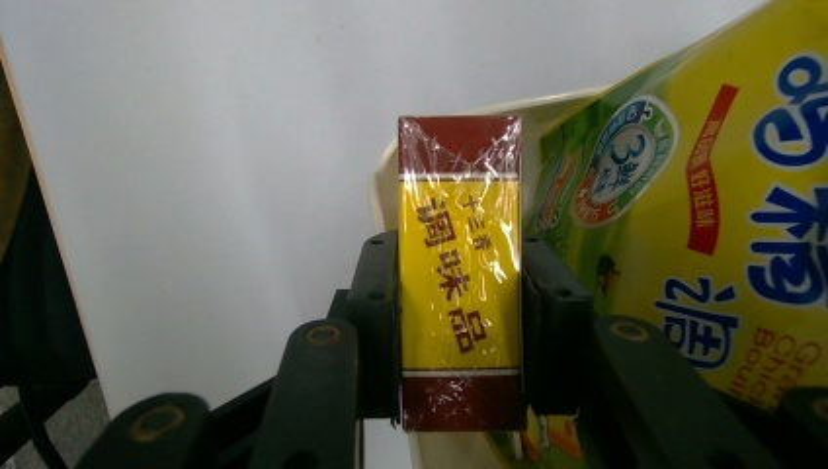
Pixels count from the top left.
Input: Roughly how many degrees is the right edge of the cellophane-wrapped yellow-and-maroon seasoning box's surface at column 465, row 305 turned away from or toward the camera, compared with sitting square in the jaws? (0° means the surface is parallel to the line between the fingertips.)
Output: toward by 2 degrees
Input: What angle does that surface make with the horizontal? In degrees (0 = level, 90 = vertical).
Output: 9 degrees
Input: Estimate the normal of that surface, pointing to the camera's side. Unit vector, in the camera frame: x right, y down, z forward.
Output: x=-0.03, y=-0.05, z=-1.00
